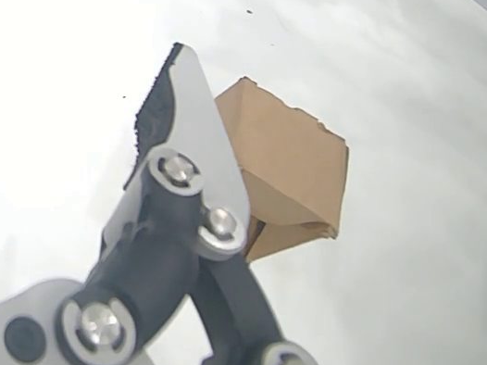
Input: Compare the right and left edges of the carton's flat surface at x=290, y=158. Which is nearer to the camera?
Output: Left.
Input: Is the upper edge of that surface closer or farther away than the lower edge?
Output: Farther away.
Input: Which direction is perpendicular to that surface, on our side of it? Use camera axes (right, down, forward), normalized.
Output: (0.61, -0.36, -0.71)
